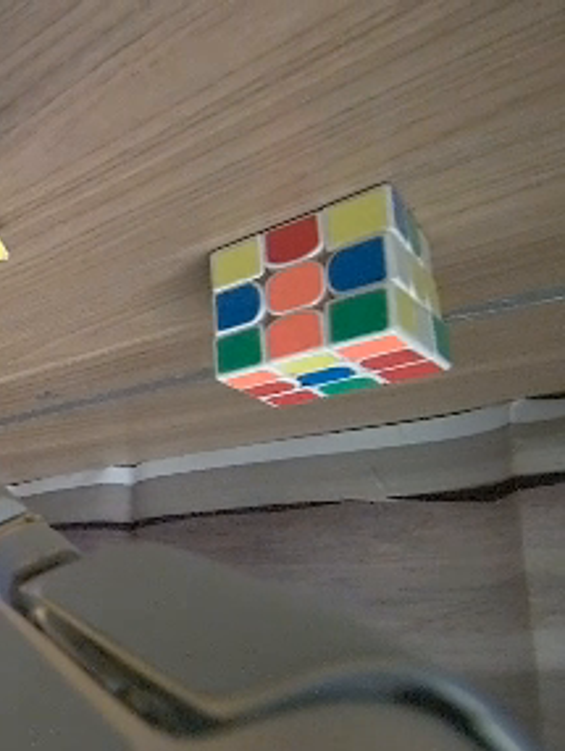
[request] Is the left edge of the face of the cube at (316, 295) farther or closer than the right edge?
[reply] farther
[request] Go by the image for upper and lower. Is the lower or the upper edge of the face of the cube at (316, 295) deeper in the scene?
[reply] the upper edge
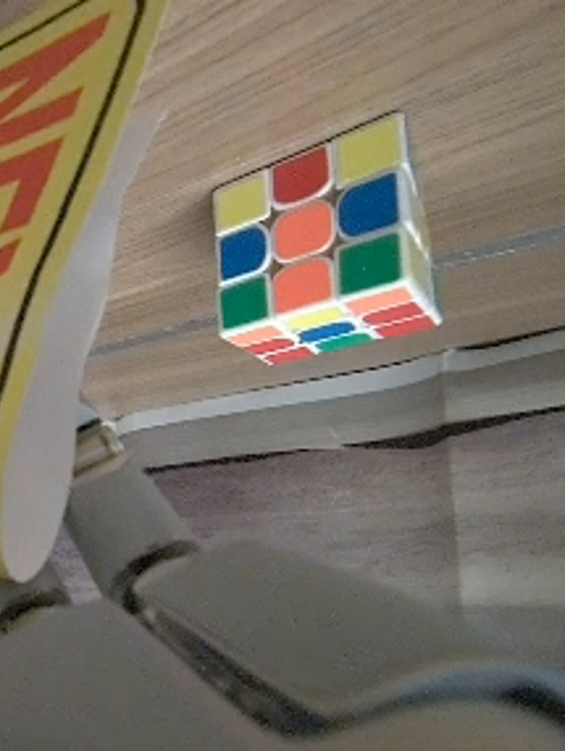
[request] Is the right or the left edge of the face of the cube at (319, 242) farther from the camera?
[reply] the left edge
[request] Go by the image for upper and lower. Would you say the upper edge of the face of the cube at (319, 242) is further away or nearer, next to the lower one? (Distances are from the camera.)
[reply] further away
